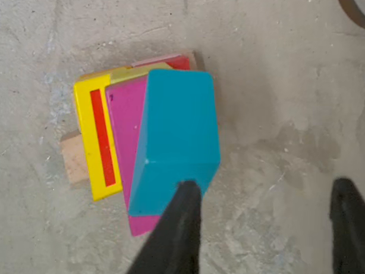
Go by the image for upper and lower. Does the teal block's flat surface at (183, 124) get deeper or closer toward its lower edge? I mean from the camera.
closer
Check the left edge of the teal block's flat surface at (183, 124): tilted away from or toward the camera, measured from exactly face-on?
toward the camera
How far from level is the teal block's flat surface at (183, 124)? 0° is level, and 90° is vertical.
33 degrees
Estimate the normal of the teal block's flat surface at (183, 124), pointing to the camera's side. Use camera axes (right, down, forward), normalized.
[0.20, -0.33, -0.92]
